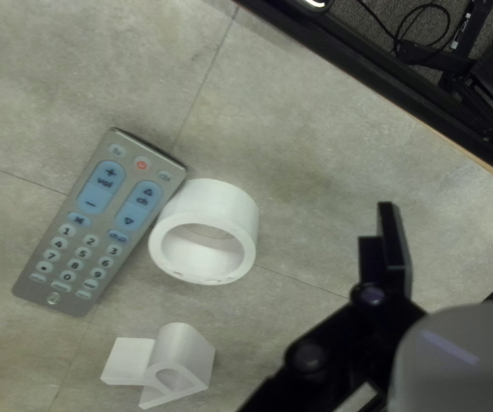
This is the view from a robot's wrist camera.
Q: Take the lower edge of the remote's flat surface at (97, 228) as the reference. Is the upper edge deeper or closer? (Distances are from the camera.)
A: Closer.
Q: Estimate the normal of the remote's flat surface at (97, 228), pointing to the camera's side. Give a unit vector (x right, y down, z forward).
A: [-0.06, 0.54, -0.84]
